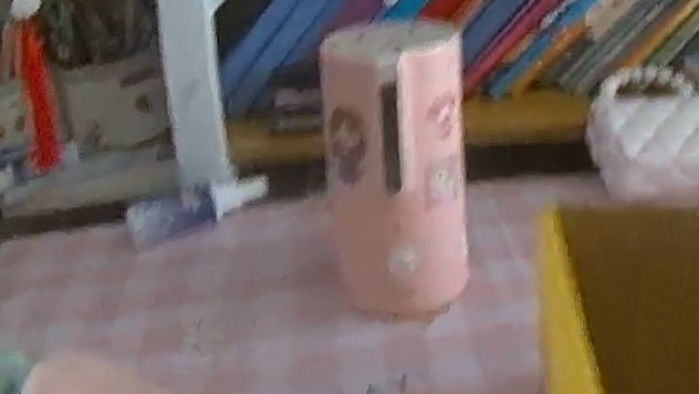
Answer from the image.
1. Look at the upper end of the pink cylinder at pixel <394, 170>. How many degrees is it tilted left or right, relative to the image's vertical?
4° left
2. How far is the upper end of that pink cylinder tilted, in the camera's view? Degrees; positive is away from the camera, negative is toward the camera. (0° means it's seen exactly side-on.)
-23
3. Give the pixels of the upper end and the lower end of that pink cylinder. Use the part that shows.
<387, 22> and <409, 318>
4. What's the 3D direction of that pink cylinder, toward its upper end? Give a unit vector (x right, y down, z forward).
(-0.11, -0.91, -0.40)
